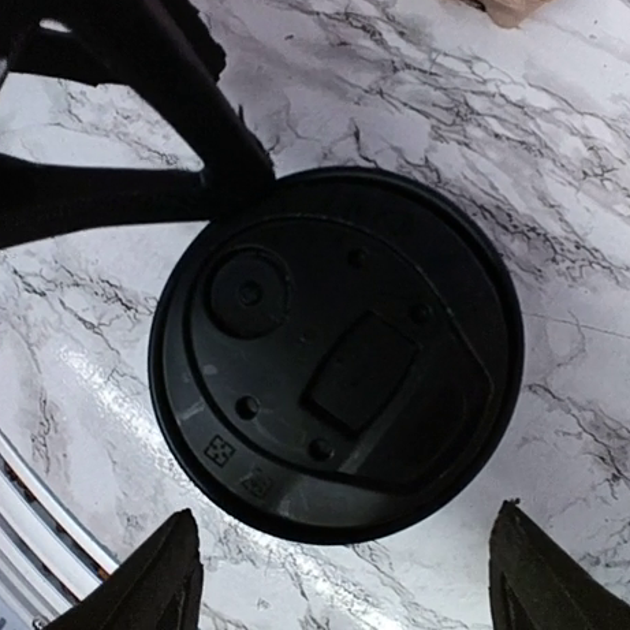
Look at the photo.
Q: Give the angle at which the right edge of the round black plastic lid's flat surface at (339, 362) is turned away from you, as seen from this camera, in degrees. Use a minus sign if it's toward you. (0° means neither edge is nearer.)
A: -5
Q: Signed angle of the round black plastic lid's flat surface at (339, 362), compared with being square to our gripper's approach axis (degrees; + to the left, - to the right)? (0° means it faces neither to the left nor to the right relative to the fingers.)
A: 6
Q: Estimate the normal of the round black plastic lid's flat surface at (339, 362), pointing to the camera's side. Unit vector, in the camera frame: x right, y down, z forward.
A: x=-0.14, y=-0.13, z=-0.98
